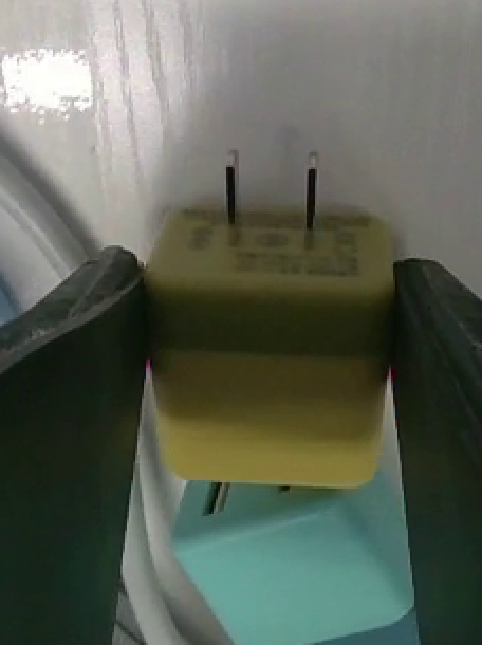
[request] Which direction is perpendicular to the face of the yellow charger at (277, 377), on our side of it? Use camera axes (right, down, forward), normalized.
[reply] [-0.10, 0.60, -0.80]
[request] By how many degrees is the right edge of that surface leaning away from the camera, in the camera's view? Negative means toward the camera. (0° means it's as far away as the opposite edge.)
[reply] -5
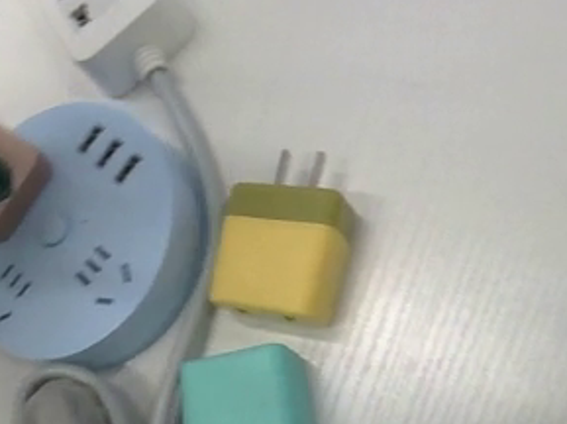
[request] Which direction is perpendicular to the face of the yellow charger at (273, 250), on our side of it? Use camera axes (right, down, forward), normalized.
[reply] [-0.31, -0.32, -0.89]
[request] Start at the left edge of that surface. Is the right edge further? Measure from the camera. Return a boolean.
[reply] false
